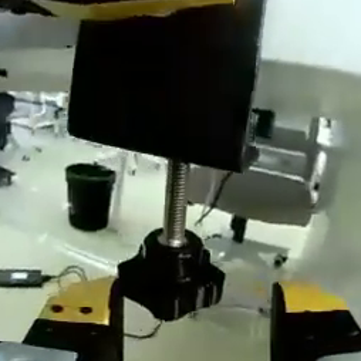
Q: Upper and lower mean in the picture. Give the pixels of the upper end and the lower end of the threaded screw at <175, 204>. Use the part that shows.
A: <178, 161> and <172, 247>
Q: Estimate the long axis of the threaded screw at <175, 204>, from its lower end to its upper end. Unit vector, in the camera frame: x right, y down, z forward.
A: [0.07, -0.97, -0.24]
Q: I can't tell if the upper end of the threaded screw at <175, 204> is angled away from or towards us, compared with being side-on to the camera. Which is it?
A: towards
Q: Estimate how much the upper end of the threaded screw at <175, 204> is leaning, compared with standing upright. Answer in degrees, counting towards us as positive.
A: -4
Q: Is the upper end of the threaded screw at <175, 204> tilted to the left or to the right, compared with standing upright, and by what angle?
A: left by 5°
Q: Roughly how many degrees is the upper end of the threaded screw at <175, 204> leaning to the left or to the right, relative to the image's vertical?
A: right by 4°
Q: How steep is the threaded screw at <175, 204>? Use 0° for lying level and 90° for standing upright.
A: 84°
